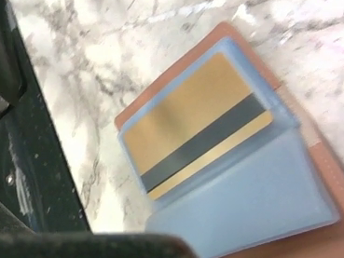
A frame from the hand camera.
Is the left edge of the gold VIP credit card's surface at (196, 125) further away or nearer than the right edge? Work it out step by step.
Normal (right, down, forward): (-0.62, -0.20, -0.76)
Result: further away
